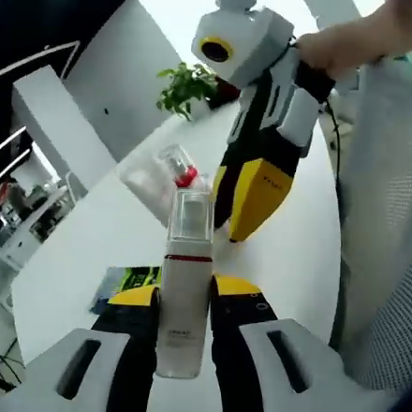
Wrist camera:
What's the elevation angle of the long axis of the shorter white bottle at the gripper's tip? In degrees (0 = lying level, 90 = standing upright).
24 degrees

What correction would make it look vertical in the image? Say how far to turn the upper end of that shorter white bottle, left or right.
Turn it 7 degrees left

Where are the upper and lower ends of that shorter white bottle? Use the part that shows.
(x=197, y=189) and (x=174, y=378)

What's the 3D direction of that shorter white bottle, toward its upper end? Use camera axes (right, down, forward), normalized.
(0.06, -0.92, 0.38)

